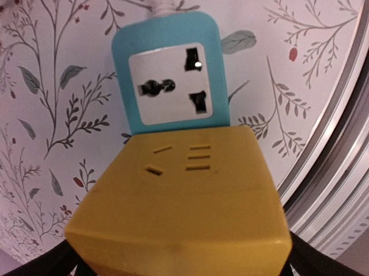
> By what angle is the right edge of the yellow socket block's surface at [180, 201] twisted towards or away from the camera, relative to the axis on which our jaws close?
9° towards
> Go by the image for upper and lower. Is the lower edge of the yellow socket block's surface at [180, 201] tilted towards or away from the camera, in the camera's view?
Towards
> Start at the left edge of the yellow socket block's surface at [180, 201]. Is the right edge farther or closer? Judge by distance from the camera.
Closer
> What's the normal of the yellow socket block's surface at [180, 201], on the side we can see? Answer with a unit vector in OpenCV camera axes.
(-0.15, -0.89, -0.43)
